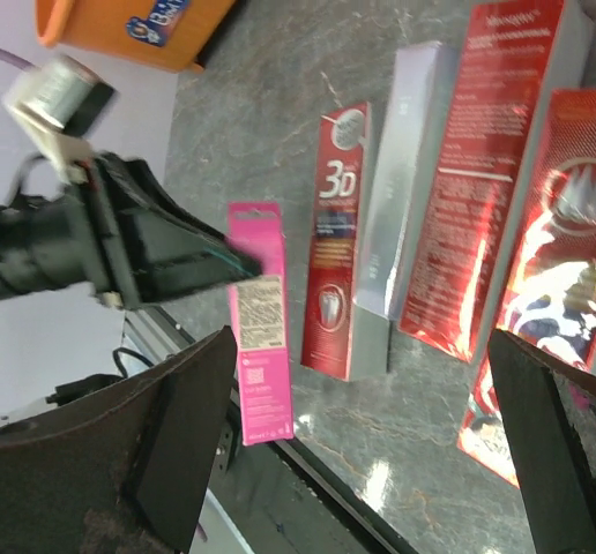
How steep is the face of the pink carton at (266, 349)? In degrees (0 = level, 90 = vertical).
60 degrees
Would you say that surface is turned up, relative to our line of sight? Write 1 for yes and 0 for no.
0
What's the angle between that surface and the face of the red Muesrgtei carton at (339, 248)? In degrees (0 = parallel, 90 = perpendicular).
59 degrees
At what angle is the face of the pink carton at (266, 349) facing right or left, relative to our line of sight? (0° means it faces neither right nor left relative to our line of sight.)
Right by 2 degrees
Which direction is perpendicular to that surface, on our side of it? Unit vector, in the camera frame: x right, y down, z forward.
[0.09, 0.15, -0.98]
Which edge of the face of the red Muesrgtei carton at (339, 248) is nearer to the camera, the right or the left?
Right
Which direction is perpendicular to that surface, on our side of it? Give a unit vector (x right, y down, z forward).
[-0.80, -0.03, -0.60]
